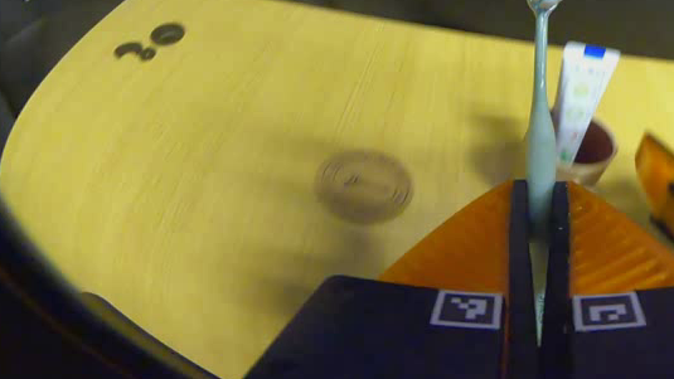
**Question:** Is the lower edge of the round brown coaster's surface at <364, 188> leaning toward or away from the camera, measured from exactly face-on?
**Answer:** Toward.

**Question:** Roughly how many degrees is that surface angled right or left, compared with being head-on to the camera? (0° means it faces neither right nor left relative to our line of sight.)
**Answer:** Left by 3°.

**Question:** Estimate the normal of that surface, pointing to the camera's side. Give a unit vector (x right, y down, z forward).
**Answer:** x=-0.09, y=-0.48, z=-0.87

